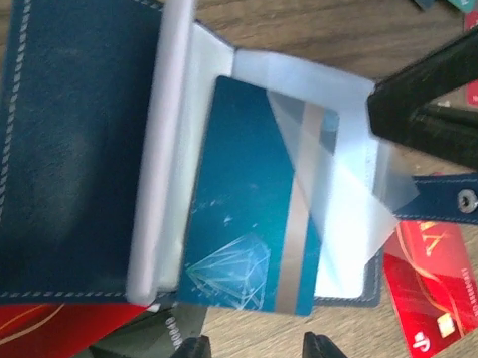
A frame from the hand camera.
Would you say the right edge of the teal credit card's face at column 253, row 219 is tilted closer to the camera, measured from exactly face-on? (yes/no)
No.
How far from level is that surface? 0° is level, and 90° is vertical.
2 deg.
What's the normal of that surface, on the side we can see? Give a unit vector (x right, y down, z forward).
[0.30, -0.14, -0.94]
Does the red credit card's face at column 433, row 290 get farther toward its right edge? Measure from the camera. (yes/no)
Yes.
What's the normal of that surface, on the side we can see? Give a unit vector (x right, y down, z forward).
[0.32, -0.13, -0.94]
